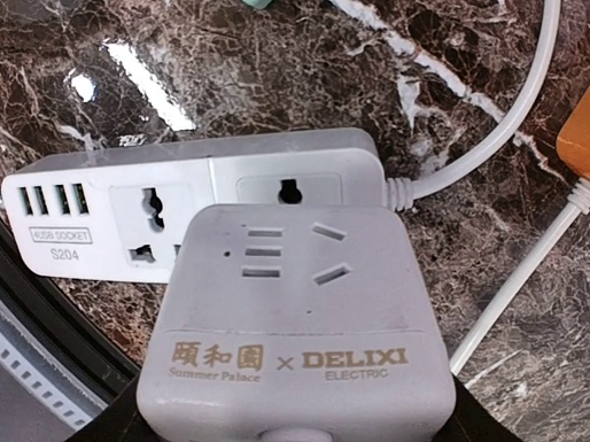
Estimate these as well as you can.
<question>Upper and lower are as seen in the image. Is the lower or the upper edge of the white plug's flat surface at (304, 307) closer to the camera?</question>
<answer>the lower edge</answer>
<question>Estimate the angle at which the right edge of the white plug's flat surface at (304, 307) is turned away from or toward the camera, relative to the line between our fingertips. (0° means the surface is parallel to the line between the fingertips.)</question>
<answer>1° away from the camera</answer>
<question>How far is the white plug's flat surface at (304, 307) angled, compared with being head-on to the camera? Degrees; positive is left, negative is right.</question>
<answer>-1</answer>
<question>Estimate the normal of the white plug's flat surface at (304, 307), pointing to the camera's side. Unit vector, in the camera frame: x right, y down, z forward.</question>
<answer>x=0.00, y=-0.79, z=-0.61</answer>
